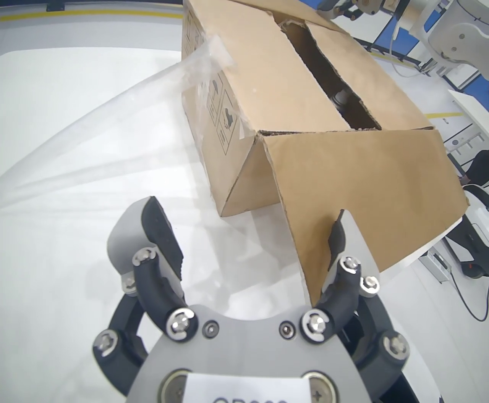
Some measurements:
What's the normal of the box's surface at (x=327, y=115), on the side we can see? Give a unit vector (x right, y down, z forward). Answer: (0.32, -0.41, -0.86)
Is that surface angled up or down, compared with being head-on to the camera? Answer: Up
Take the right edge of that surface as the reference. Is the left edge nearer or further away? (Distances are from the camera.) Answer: Nearer
